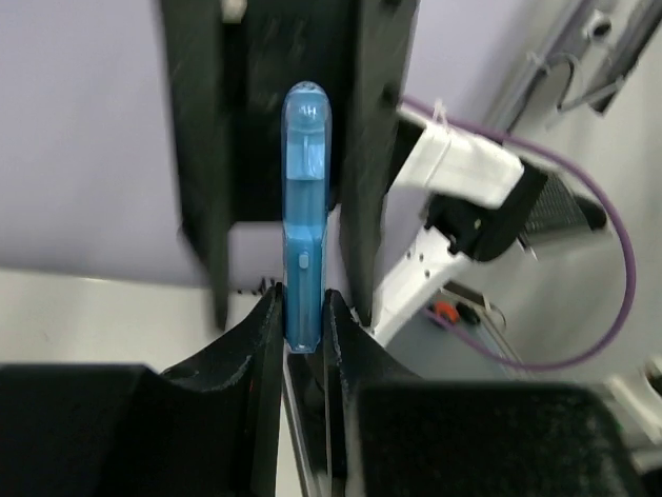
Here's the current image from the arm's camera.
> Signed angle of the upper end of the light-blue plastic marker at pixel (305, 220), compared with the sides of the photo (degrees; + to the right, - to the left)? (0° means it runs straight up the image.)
2
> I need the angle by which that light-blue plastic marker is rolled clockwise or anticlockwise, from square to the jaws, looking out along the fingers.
3° clockwise
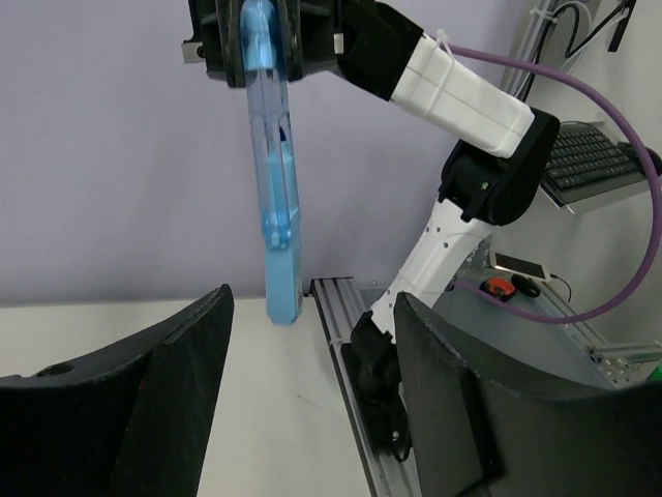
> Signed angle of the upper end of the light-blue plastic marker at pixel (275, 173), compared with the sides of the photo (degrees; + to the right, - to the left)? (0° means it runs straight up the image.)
-6
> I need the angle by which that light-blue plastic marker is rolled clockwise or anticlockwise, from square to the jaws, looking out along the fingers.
4° anticlockwise
